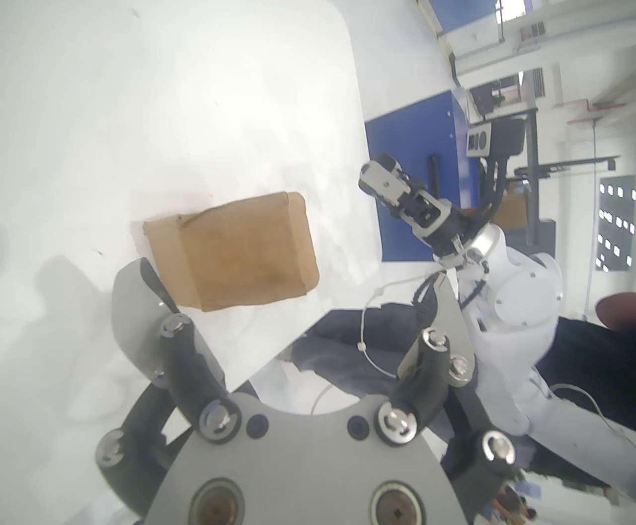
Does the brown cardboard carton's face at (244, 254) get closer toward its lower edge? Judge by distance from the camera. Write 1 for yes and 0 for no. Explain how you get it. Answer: Normal (right, down, forward): [0.12, 0.25, -0.96]
Result: 0
